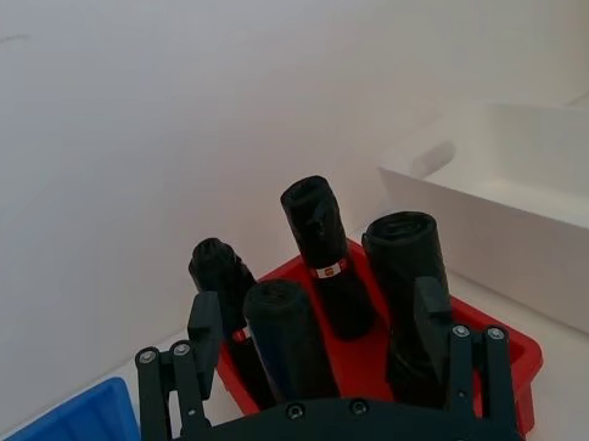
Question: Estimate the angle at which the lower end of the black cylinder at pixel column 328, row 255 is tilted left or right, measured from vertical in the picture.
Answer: 20° right

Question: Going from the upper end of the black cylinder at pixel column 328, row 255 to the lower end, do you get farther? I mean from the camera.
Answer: Yes

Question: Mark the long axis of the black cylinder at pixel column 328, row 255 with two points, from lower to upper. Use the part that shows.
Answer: column 357, row 337 and column 301, row 180

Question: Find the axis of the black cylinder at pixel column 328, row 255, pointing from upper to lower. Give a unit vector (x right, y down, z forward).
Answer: (0.31, 0.81, 0.50)

